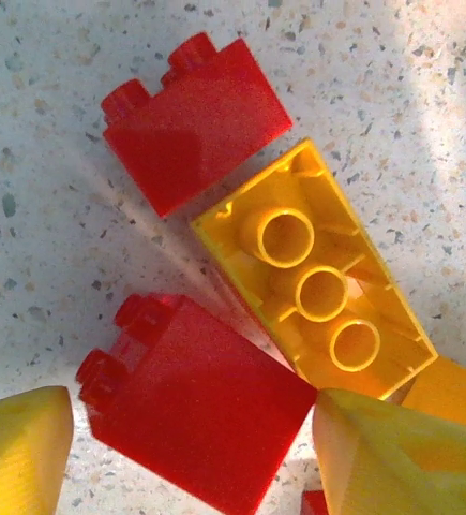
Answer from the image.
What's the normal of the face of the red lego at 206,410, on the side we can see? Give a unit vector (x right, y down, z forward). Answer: x=0.35, y=0.00, z=-0.94
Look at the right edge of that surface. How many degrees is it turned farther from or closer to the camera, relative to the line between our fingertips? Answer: Farther from the camera by 15°.
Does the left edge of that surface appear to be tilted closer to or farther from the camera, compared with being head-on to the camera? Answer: Closer to the camera.
